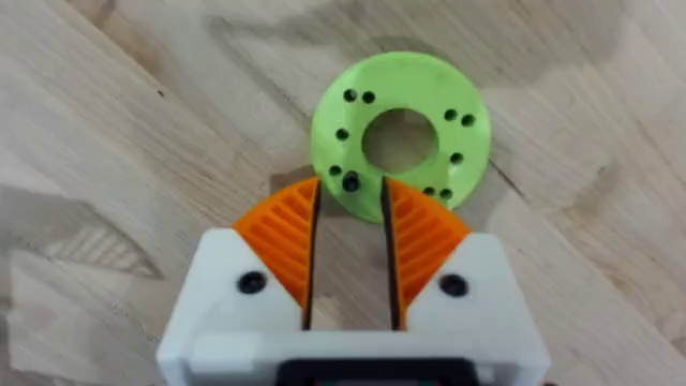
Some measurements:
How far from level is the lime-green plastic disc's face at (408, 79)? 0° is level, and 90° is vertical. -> 2 deg
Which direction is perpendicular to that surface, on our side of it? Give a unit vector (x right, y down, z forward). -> (-0.02, 0.31, -0.95)
